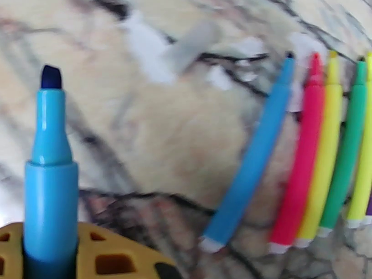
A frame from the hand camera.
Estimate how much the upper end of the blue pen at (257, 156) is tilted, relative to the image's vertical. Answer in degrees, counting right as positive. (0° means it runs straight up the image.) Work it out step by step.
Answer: Ends: upper (290, 52); lower (206, 251)
Result: 23
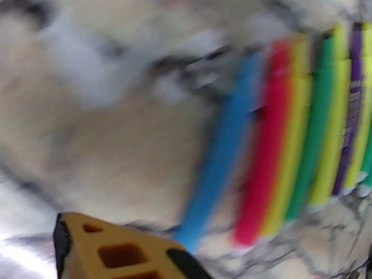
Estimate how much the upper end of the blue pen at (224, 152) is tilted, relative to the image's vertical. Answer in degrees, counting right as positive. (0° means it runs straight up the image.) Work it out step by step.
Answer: Ends: upper (252, 51); lower (180, 248)
Result: 20
